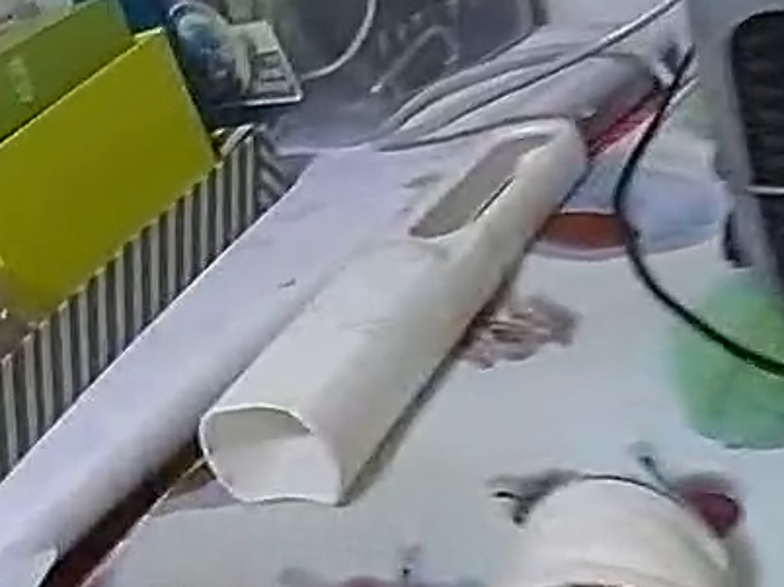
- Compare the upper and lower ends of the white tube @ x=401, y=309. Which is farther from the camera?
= Upper
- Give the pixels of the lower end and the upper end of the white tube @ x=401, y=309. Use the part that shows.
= x=241, y=500 and x=571, y=126
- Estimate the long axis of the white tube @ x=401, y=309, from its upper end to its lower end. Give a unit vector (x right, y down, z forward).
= [-0.45, 0.50, -0.74]
